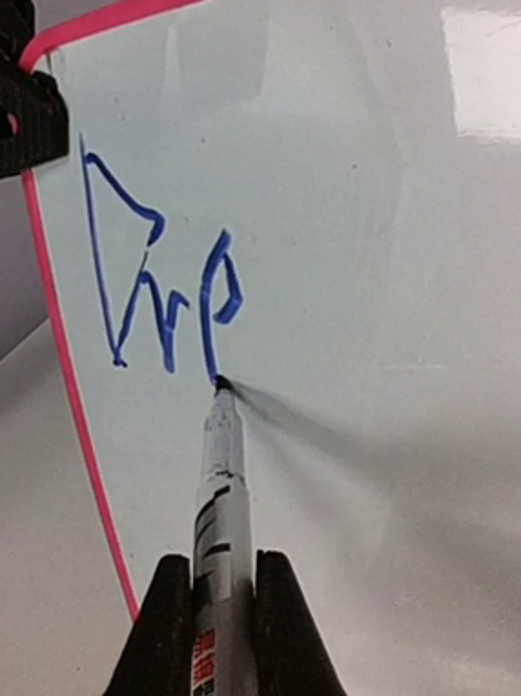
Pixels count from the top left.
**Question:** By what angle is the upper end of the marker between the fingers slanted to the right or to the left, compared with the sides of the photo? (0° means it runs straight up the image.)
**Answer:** 0°

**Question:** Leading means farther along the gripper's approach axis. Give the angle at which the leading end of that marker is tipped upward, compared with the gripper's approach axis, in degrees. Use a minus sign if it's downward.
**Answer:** -10

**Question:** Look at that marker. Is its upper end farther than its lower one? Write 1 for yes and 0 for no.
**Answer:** 1

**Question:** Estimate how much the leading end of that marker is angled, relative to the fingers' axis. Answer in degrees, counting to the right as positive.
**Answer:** 0

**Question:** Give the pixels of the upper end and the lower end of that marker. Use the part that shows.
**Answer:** (224, 376) and (222, 695)

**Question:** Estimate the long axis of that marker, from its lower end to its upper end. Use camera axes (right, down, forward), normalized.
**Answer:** (-0.05, -0.42, 0.91)

